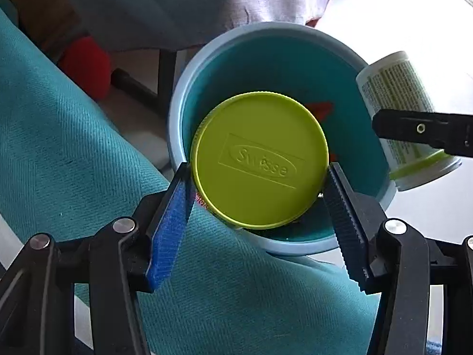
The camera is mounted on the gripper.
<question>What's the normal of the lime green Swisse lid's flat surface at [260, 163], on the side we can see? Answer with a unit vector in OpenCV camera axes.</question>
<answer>x=0.12, y=0.08, z=-0.99</answer>
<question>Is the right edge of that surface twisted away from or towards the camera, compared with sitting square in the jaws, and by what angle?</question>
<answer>Away from the camera by 10°</answer>
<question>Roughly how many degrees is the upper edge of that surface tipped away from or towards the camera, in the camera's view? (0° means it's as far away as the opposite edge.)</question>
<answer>Towards the camera by 2°</answer>
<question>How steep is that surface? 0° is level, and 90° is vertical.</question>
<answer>16°</answer>
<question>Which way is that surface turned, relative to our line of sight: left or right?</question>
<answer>Right</answer>
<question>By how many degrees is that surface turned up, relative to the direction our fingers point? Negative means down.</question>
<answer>26</answer>
